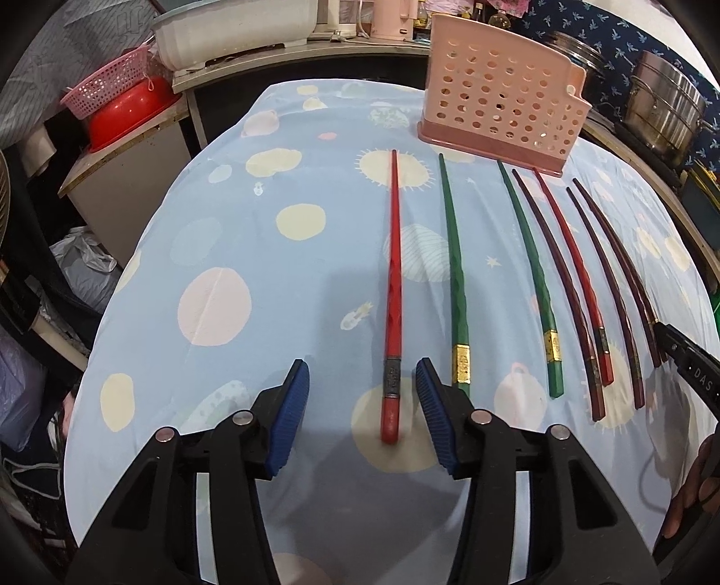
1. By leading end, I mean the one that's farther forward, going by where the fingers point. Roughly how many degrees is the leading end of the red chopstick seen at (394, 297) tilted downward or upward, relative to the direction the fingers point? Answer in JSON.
{"direction": "up", "degrees": 41}
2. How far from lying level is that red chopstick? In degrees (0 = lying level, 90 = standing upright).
1°
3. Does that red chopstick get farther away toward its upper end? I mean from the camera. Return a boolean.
true
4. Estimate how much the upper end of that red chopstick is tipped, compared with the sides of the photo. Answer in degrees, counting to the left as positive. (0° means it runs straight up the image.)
-1
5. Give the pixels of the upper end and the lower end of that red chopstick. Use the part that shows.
(394, 150) and (388, 444)
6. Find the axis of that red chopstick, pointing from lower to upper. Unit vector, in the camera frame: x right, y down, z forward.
[0.09, -0.83, 0.56]
